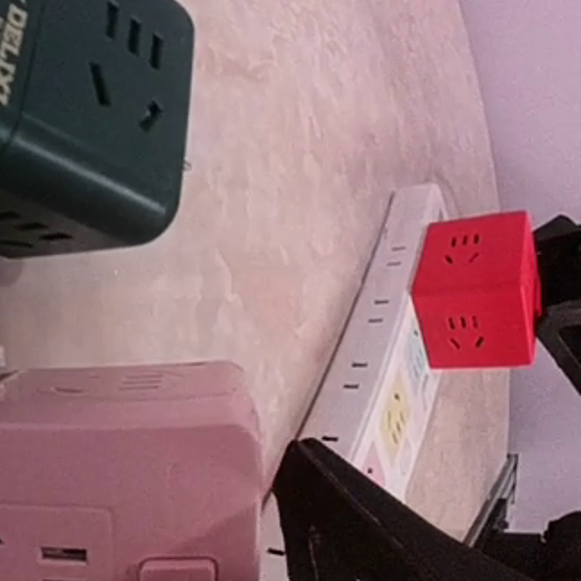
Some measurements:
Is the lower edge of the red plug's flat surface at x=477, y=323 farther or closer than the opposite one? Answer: farther
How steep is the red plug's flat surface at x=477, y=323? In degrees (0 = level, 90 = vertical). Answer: 88°
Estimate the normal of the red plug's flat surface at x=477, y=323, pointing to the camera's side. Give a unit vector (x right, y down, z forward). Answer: x=-0.30, y=0.65, z=-0.70
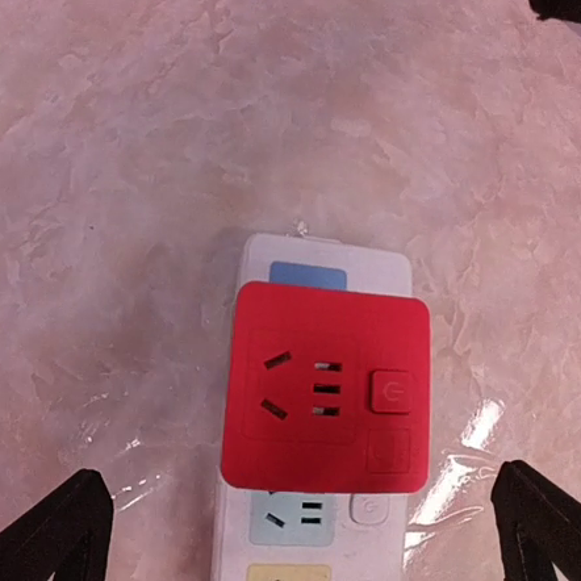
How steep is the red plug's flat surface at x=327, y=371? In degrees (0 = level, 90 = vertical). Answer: 2°
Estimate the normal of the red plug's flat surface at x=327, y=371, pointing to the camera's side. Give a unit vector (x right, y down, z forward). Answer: x=0.13, y=-0.28, z=-0.95
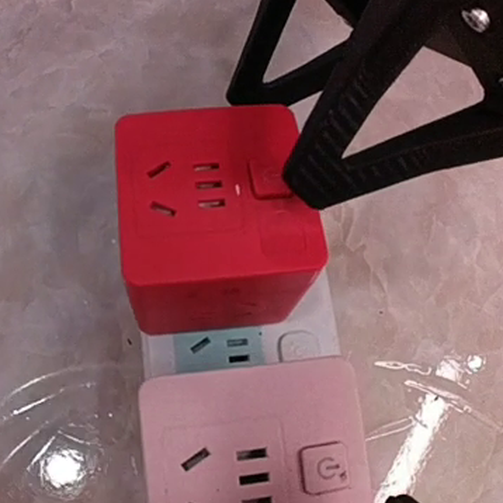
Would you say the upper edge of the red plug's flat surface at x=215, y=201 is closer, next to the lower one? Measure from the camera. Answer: no
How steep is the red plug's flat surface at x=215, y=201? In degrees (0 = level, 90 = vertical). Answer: 2°
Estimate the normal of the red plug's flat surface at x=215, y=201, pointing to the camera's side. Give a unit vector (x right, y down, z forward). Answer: x=0.13, y=-0.39, z=-0.91
